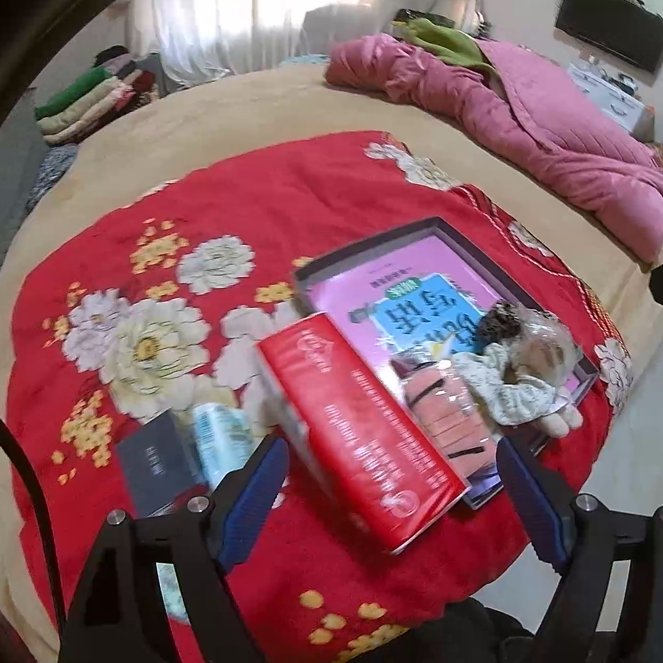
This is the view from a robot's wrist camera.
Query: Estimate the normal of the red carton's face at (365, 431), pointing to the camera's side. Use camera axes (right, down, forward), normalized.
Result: (0.03, -0.59, -0.80)
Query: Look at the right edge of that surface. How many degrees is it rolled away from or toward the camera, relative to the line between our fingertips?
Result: away by 11°
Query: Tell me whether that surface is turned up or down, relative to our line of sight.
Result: up
